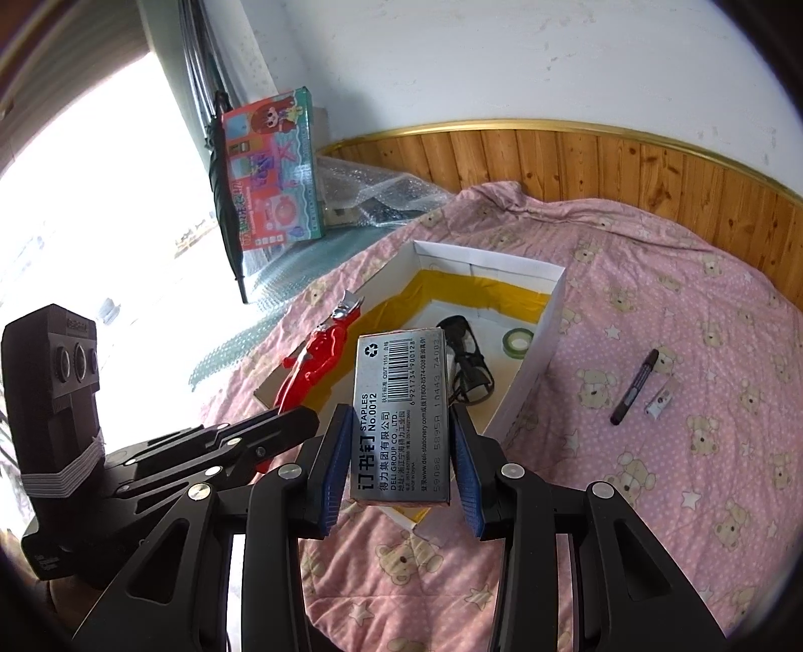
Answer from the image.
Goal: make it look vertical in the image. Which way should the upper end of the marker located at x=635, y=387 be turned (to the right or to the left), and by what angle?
Turn it left by 31 degrees
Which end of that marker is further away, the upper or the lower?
Upper
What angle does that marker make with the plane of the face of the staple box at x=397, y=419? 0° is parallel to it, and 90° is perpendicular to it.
11 degrees
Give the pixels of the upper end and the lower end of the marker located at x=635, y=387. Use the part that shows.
x=656, y=349 and x=612, y=424
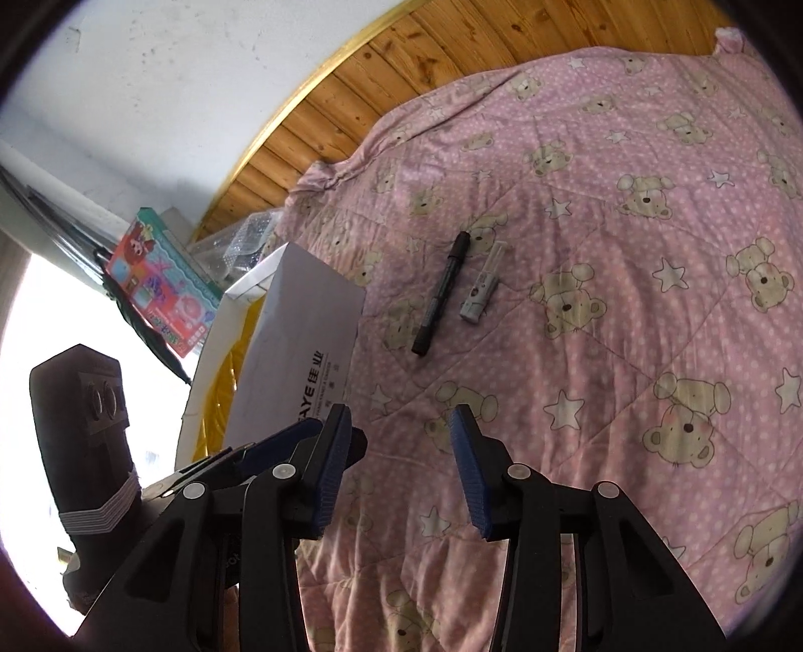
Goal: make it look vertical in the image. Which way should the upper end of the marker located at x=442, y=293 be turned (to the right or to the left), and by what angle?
Turn it left by 22 degrees
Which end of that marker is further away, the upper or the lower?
Upper
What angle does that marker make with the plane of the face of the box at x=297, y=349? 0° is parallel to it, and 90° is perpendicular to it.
18 degrees
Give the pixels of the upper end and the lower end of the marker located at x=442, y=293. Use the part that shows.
x=466, y=232 and x=416, y=354
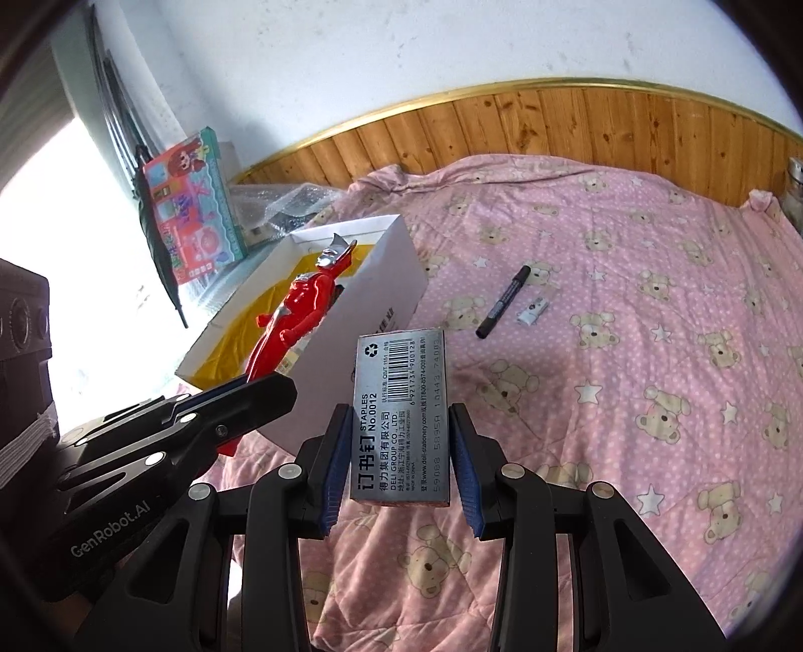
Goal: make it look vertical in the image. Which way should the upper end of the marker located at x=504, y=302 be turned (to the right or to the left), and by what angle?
Turn it left by 35 degrees
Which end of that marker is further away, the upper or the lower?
Upper
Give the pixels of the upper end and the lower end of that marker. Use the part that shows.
x=528, y=266 and x=478, y=337
